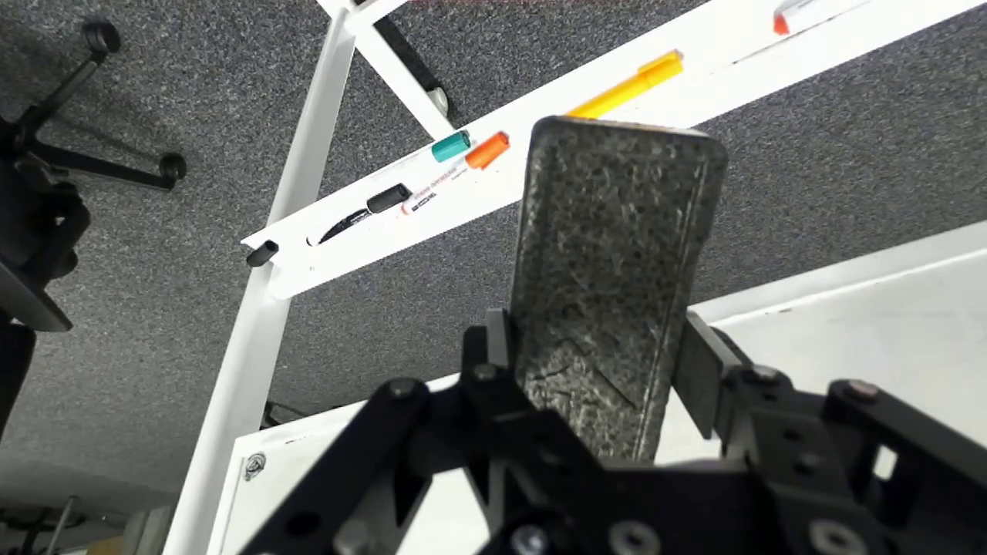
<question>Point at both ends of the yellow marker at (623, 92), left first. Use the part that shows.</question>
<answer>(568, 123) and (682, 58)</answer>
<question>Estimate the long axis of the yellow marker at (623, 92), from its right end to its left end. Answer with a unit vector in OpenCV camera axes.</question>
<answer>[-0.80, 0.34, 0.50]</answer>
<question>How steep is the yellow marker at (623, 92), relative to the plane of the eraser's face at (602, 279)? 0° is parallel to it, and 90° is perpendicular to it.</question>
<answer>20°</answer>
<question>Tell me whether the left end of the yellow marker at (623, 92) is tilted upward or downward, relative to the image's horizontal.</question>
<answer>Downward</answer>
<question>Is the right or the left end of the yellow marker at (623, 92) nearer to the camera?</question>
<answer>The right end</answer>
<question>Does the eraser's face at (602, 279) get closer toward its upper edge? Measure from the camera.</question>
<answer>Yep</answer>
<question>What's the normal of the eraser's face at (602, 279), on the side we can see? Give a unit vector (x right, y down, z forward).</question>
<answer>[-0.09, 0.21, -0.97]</answer>
